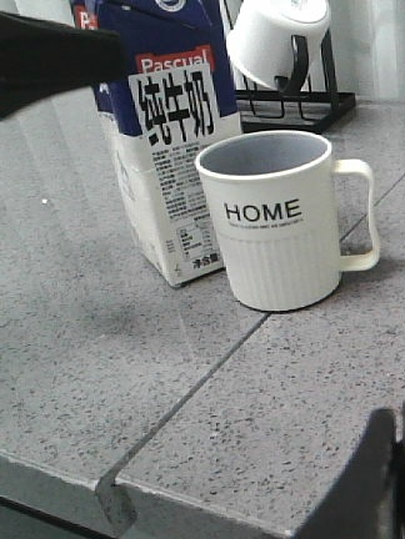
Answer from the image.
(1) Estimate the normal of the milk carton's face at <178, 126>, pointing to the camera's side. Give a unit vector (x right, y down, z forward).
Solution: (0.35, 0.36, -0.87)
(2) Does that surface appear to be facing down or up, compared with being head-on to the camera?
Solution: Down.
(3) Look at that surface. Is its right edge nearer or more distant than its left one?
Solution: More distant.
